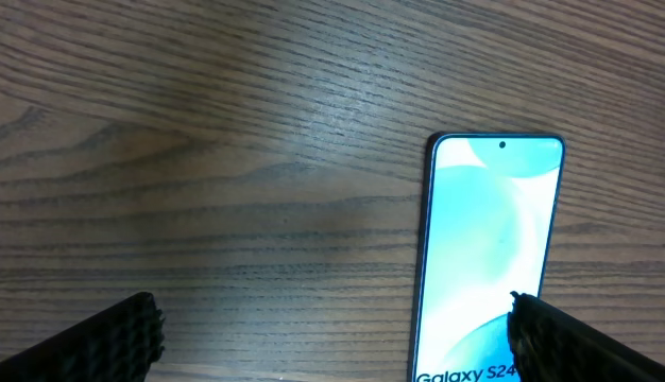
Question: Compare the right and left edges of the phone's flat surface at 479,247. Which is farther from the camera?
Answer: the right edge

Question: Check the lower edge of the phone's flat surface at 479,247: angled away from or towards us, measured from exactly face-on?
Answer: away from us

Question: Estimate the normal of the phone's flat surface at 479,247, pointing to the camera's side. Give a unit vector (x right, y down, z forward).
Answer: (0.15, 0.24, -0.96)

